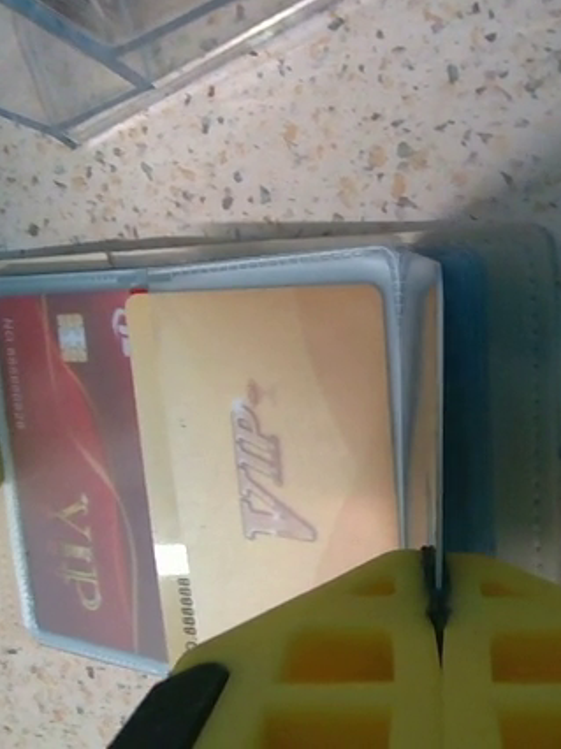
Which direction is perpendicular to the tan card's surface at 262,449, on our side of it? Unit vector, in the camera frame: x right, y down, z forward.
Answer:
(-0.57, 0.17, -0.80)
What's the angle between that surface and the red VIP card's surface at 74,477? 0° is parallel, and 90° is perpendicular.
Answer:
2°
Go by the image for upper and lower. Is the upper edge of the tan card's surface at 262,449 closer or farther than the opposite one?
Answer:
closer
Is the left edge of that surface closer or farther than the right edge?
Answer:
farther
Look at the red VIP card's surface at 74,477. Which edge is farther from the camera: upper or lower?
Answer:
lower
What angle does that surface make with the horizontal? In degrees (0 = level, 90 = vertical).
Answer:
1°
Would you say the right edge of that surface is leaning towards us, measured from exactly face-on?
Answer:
yes
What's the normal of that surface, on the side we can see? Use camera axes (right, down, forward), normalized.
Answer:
(-0.60, 0.17, -0.78)
